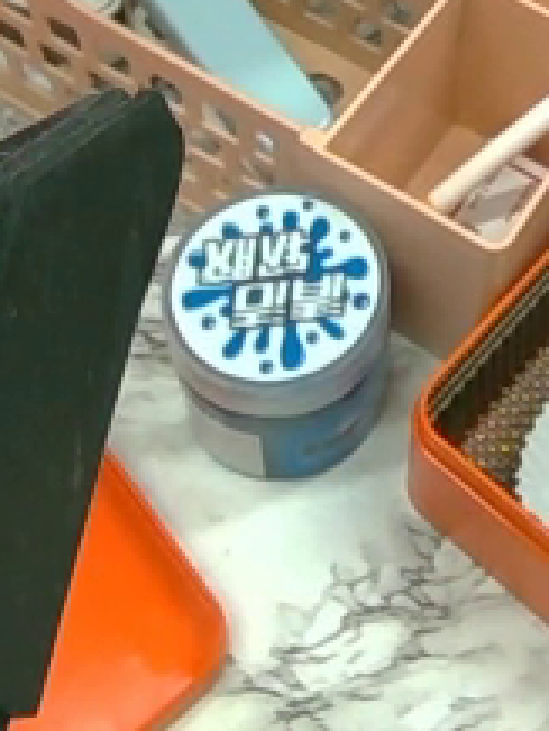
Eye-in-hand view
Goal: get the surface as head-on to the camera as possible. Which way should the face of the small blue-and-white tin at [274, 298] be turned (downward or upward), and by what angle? turn it 25° down
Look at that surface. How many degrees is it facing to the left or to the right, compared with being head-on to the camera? 7° left
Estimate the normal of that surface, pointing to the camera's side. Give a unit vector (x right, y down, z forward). [-0.10, -0.38, -0.92]
